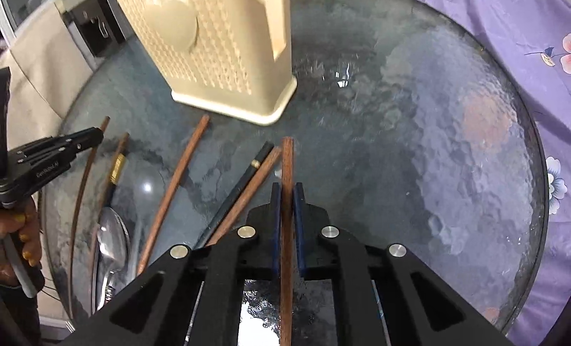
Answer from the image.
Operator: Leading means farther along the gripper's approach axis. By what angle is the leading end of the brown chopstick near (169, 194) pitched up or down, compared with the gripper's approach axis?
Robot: Up by 43°.
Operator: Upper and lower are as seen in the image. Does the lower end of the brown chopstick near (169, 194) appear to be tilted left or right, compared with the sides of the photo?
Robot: Left.
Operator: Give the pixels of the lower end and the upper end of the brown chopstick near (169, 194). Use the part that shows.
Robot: (139, 275) and (208, 115)
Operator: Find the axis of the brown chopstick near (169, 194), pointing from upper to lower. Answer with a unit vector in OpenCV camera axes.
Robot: [-0.26, 0.89, -0.36]
